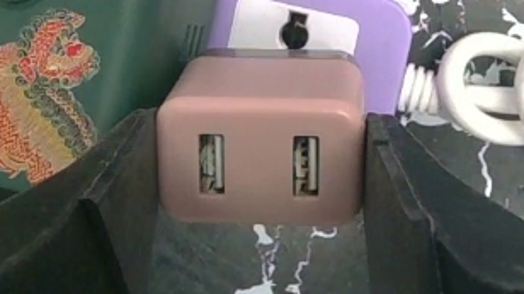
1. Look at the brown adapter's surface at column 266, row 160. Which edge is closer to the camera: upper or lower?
upper
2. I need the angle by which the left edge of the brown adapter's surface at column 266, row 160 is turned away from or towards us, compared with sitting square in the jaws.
away by 2 deg
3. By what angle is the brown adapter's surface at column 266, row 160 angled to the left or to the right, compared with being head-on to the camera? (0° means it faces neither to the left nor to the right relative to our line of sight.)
left by 4 deg
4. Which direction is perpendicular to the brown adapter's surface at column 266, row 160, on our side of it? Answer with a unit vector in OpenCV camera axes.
[-0.07, 0.24, -0.97]
